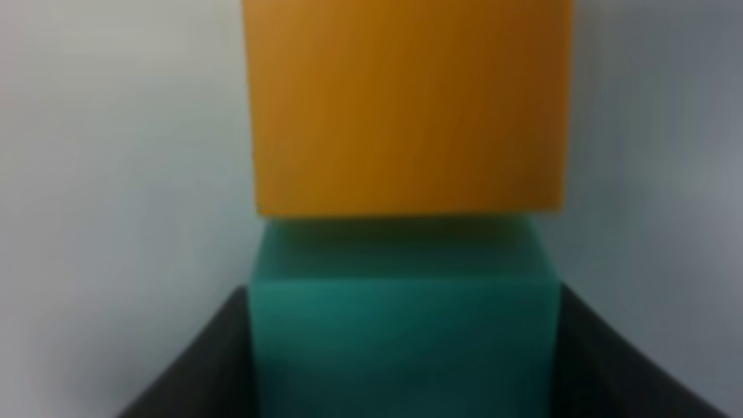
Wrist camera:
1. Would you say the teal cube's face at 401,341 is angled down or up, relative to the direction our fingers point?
up
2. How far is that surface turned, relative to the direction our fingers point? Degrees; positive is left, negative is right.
0
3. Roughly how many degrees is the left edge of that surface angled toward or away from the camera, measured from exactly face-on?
toward by 5°
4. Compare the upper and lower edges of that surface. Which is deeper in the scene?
lower
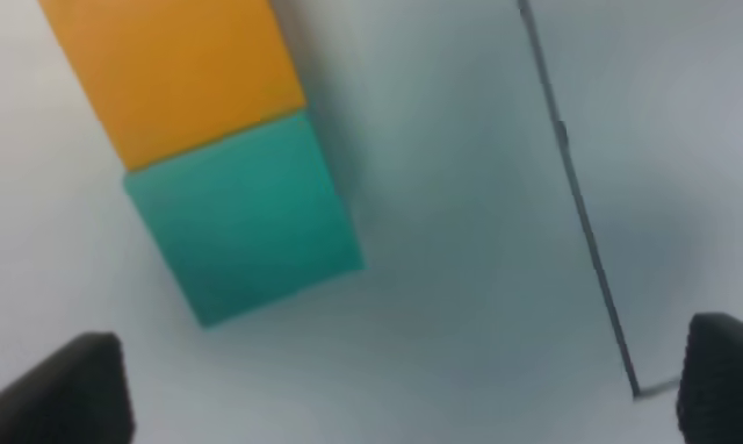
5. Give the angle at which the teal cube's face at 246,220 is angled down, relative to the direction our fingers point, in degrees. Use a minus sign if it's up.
1
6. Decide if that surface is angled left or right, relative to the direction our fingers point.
right
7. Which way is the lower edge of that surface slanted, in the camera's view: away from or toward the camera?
away
